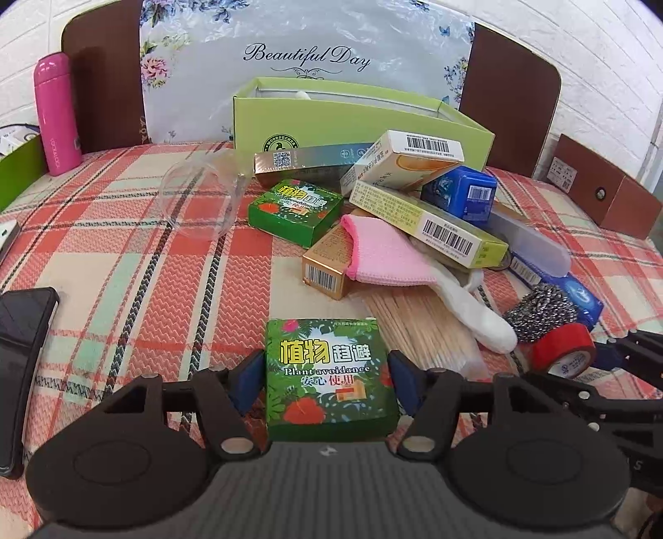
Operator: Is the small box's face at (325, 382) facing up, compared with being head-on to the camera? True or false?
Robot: true
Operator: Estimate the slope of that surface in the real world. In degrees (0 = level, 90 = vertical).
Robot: 4 degrees
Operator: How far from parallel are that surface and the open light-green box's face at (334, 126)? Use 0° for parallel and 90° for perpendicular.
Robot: 85 degrees
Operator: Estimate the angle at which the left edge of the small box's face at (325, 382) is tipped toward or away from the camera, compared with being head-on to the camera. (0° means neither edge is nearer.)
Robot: 5 degrees toward the camera
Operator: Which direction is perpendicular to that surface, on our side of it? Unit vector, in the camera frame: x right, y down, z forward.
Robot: [0.09, -0.77, -0.64]
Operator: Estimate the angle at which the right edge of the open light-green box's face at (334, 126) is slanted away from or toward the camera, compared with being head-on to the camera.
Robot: 5 degrees away from the camera
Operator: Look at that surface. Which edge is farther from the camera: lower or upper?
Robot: the lower edge
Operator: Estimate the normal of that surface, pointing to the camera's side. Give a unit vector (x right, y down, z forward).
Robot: [0.07, 0.70, -0.71]
